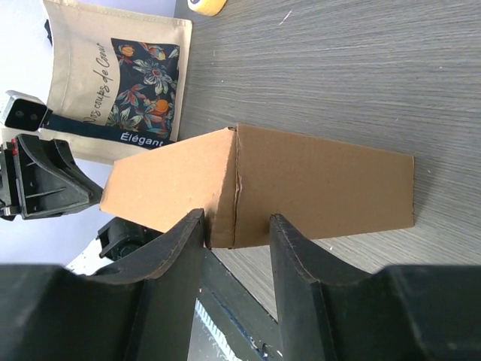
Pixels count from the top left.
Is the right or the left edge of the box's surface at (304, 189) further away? The right edge.
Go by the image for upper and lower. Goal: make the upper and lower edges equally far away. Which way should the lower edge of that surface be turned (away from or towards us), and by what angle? Turn it towards us by 3 degrees.
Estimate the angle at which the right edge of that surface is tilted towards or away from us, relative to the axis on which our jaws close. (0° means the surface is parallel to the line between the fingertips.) Away from us by 34 degrees.
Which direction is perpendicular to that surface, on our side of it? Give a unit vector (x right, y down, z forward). [0.55, 0.01, -0.83]
